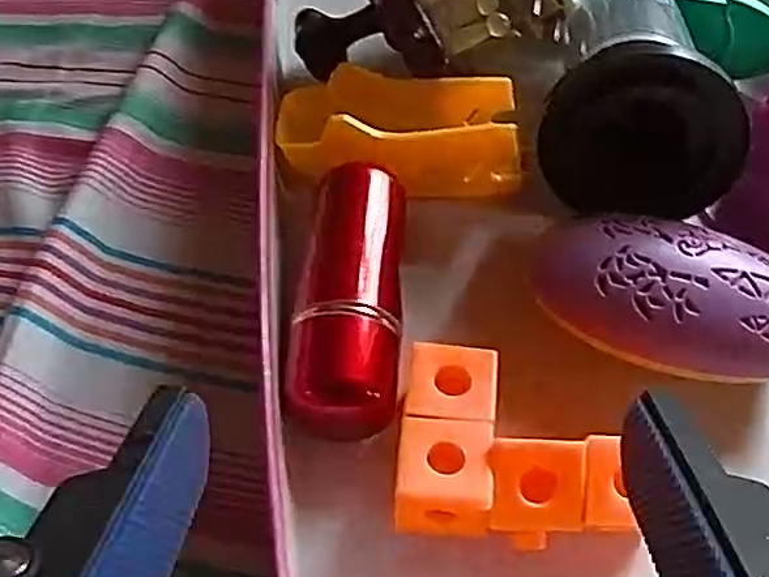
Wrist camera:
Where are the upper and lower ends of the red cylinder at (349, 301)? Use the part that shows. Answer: (362, 162) and (337, 440)
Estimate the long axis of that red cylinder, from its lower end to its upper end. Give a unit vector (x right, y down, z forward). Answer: (0.05, -0.83, 0.56)
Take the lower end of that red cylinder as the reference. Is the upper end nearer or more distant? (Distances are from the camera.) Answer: More distant
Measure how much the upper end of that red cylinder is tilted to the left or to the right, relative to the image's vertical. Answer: To the right by 5 degrees
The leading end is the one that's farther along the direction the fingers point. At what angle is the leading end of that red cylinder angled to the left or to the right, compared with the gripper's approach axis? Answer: To the right by 2 degrees
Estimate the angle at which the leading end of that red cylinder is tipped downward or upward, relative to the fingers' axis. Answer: Upward by 34 degrees
